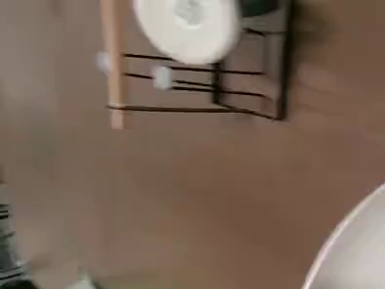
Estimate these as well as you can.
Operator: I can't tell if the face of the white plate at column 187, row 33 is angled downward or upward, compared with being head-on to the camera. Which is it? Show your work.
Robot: Normal (right, down, forward): x=-0.33, y=0.44, z=-0.83
Result: Down
